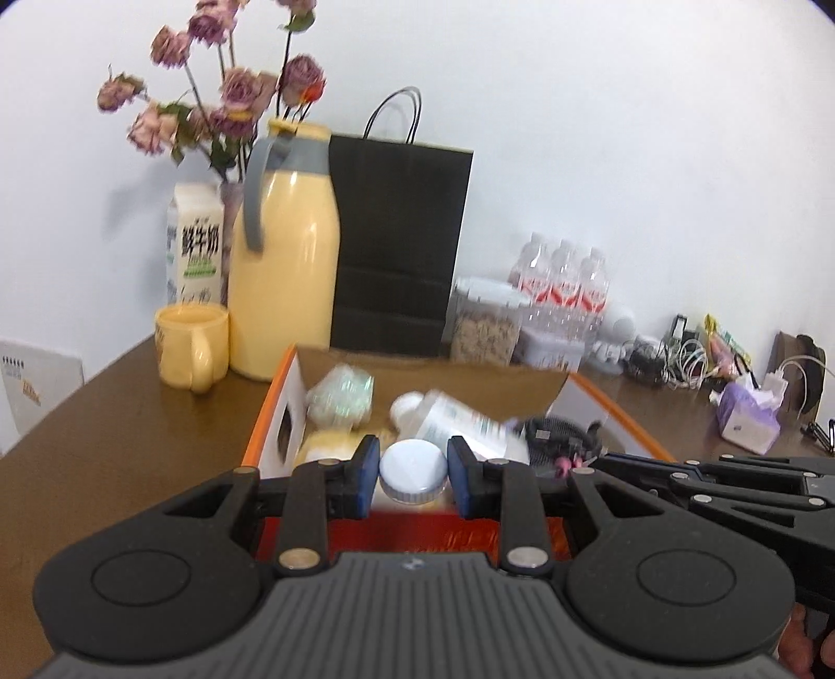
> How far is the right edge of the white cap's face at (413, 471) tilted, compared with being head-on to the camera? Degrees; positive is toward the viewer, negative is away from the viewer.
-3
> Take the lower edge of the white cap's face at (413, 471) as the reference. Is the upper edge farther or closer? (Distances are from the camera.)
Farther.
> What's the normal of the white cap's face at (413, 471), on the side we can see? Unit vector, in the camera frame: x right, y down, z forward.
[0.05, -0.68, -0.74]
